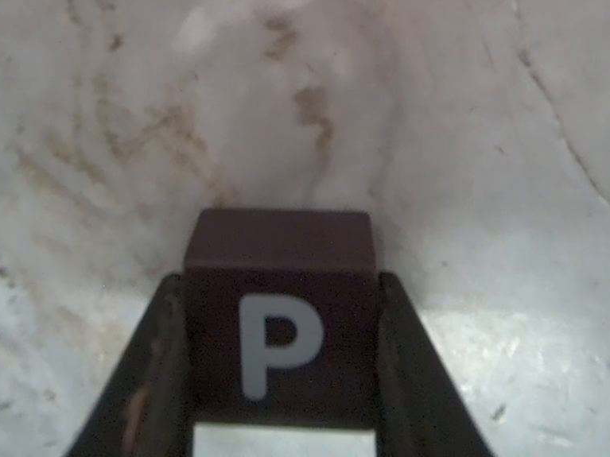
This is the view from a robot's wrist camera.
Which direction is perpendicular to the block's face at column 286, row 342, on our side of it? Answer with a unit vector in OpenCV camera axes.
(-0.04, 0.42, -0.91)
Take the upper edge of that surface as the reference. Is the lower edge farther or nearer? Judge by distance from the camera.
Farther.
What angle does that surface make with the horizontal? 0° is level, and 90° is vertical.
6 deg.
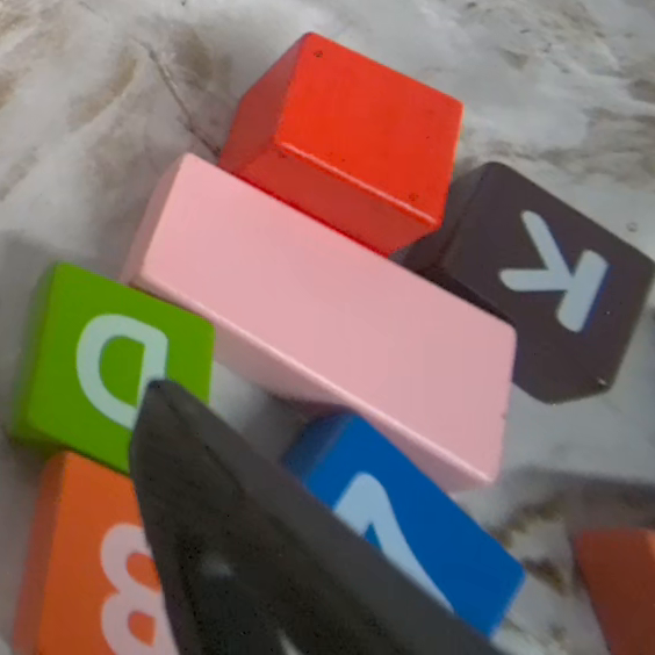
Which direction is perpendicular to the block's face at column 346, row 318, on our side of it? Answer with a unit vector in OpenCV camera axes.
(0.49, -0.28, -0.82)
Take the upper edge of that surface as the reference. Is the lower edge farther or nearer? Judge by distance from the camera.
Nearer.
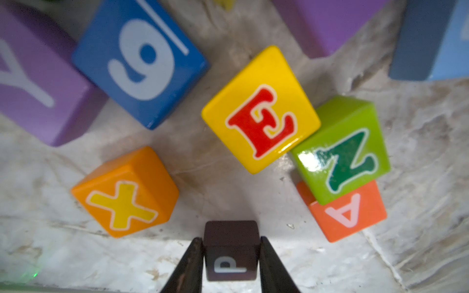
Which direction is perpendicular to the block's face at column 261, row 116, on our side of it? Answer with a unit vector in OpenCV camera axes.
(0.03, 0.39, -0.92)
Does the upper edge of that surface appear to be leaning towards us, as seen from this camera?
Yes.
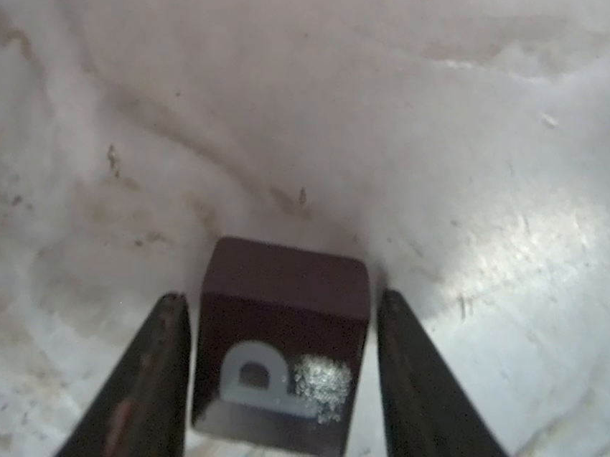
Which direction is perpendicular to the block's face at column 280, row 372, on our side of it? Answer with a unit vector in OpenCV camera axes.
(-0.06, 0.49, -0.87)
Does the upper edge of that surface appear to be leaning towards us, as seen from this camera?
Yes.
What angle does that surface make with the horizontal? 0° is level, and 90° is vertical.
3 deg.
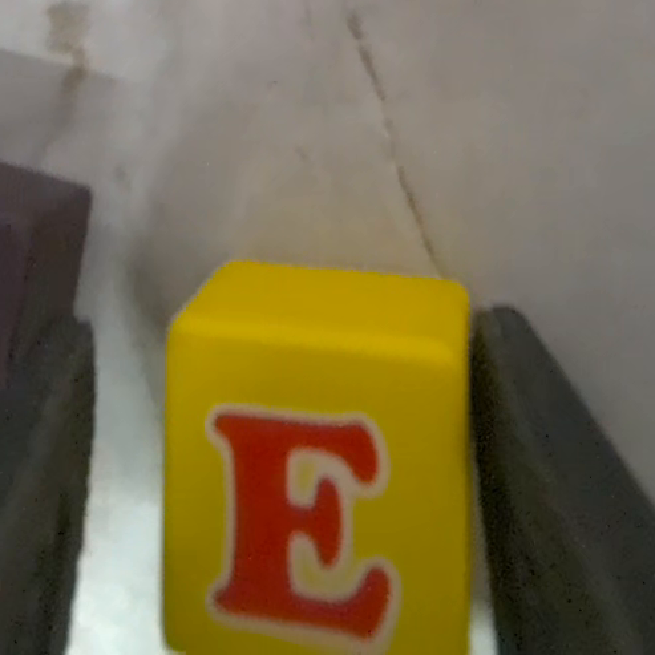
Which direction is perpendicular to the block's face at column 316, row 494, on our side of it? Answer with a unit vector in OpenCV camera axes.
(-0.12, 0.34, -0.93)
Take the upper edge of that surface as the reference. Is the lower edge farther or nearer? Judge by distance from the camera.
Farther.
